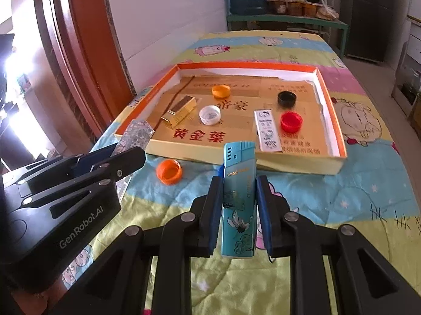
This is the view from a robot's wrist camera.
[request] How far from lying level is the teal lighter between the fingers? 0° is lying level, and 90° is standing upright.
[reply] 18 deg.
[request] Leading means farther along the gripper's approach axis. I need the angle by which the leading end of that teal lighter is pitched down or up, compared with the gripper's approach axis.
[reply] 48 deg up.
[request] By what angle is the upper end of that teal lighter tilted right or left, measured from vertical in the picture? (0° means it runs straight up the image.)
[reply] 0 deg.
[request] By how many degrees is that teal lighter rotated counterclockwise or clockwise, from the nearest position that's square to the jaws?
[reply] 0 deg.
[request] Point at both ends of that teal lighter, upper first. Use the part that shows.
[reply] 238,141 and 238,258
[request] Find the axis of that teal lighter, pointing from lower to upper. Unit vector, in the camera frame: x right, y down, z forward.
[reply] x=0.07, y=-0.94, z=0.34
